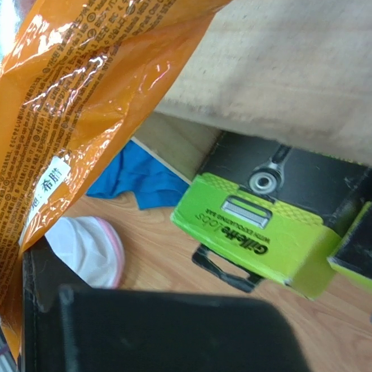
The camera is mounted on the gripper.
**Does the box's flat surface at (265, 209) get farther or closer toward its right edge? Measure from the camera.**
closer

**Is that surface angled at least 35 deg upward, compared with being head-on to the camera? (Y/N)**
N

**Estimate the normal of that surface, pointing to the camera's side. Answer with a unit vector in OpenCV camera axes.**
[-0.45, -0.34, -0.83]

